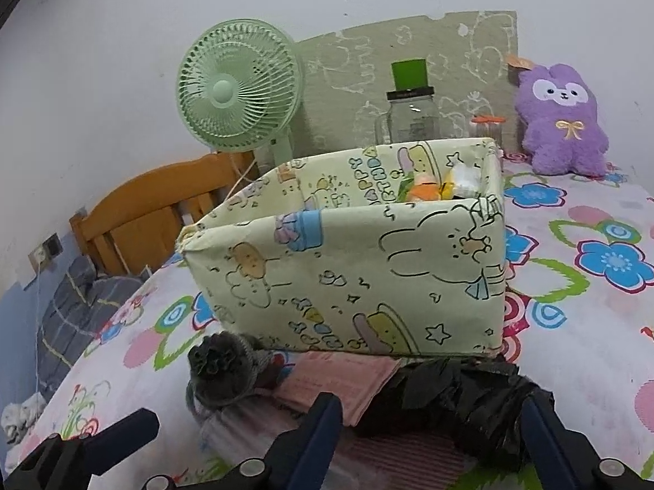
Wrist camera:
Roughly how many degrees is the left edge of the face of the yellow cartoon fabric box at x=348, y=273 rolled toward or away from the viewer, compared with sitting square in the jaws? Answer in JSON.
{"direction": "away", "degrees": 7}
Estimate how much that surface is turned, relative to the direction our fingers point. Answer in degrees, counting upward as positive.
-25
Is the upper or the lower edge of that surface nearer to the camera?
the upper edge
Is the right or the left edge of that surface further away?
the left edge
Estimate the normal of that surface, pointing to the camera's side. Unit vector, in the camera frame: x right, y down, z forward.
[-0.36, 0.48, -0.80]
